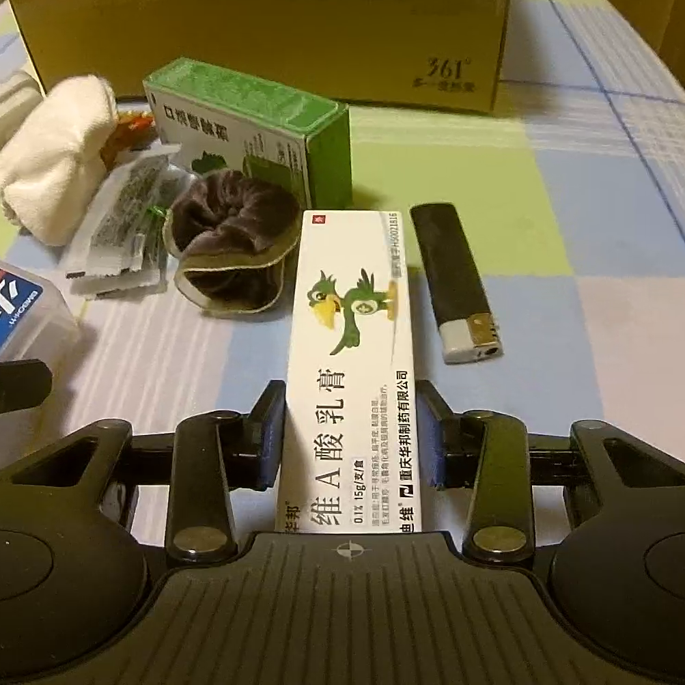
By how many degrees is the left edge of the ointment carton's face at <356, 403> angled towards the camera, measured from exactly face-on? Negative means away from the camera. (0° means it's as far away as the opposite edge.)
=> -1
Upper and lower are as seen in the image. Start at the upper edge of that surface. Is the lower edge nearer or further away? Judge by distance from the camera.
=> nearer
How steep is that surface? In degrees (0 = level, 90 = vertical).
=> 2 degrees
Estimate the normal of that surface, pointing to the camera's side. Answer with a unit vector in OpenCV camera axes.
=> x=-0.04, y=-0.49, z=-0.87
